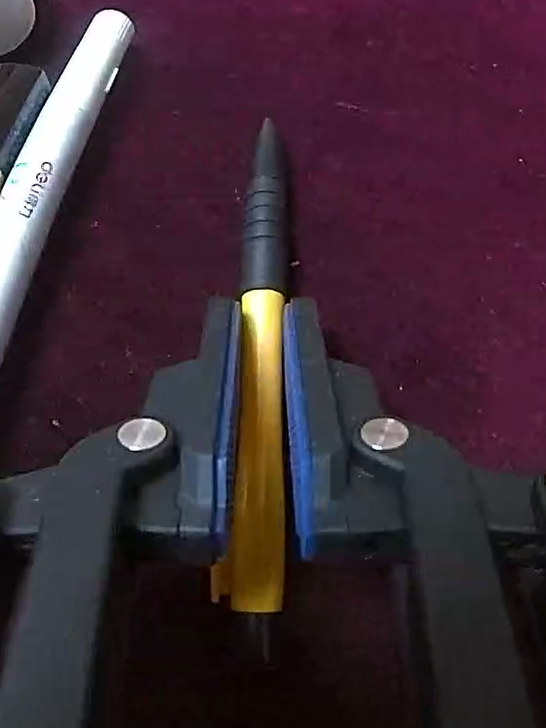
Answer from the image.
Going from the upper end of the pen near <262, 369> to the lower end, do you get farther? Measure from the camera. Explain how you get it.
Ends: lower <256, 614>; upper <267, 120>
Axis, upper to lower (right, down, forward): (-0.01, 0.92, -0.39)
Result: no
